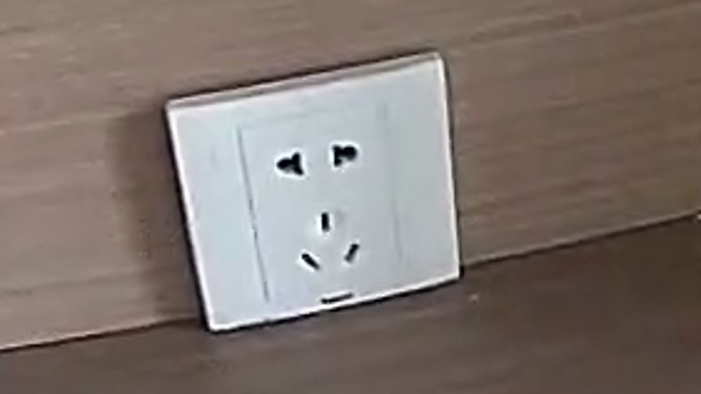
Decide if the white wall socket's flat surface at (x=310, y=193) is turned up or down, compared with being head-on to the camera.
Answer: down
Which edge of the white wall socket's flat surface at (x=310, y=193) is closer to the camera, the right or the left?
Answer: left
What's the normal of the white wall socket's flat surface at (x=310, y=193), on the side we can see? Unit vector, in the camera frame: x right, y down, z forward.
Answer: x=0.23, y=0.54, z=-0.81
